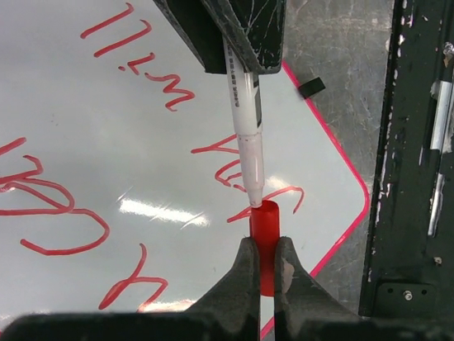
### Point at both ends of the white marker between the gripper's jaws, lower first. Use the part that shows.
257,206 and 236,39

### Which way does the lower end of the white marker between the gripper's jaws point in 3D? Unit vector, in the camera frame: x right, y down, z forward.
(0.15, 0.89, 0.44)

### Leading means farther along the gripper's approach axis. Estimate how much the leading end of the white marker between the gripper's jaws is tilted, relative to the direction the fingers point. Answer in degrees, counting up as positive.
71

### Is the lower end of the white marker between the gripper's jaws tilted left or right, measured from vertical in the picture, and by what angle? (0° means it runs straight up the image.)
right by 7 degrees

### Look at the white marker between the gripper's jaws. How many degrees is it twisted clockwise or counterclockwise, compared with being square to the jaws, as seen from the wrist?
counterclockwise by 5 degrees

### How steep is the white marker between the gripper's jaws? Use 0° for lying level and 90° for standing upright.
16 degrees

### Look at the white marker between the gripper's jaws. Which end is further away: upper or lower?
lower

